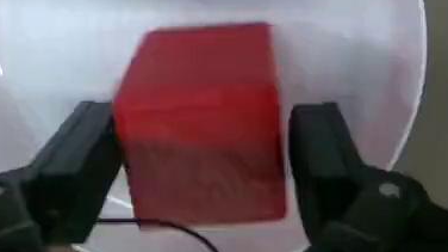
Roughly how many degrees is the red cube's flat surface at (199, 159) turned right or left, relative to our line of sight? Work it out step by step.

Normal (right, down, forward): x=-0.02, y=0.56, z=-0.83
Result: 5 deg left

